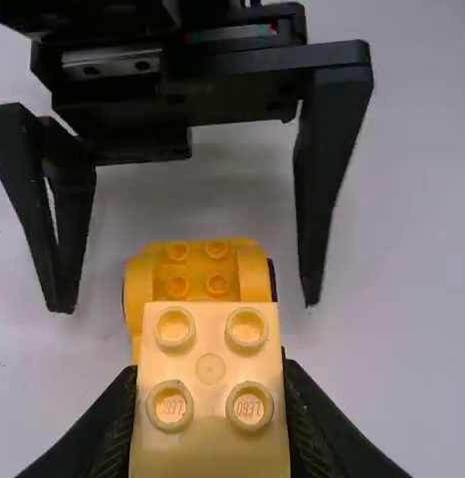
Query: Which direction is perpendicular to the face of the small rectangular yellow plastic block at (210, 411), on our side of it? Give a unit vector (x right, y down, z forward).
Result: (0.03, -0.45, -0.89)
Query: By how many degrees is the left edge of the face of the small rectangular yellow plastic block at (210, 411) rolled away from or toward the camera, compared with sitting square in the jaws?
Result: 1° away.
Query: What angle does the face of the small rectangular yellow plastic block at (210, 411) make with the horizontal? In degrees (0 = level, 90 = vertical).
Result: 7°.
